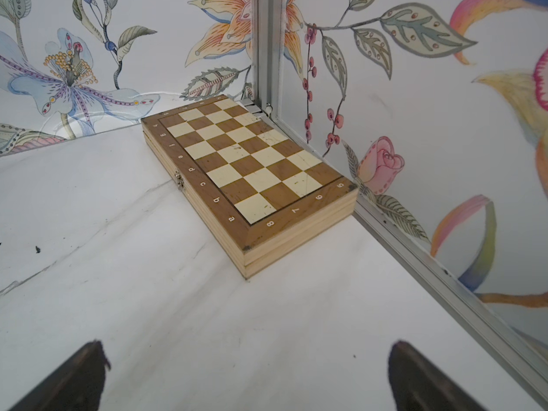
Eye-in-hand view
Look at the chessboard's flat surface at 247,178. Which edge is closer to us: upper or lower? the lower edge
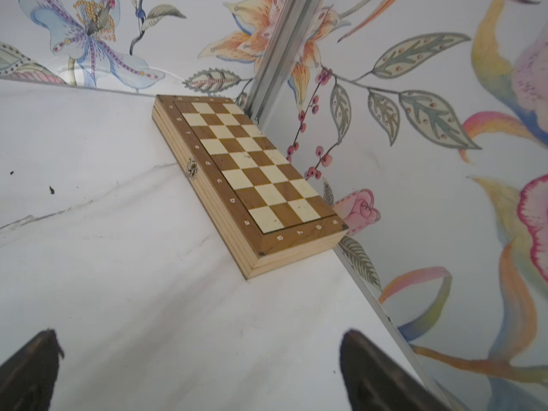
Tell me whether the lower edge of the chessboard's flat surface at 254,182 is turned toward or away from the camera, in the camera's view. toward the camera
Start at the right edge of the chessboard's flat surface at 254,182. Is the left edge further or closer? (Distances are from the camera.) closer
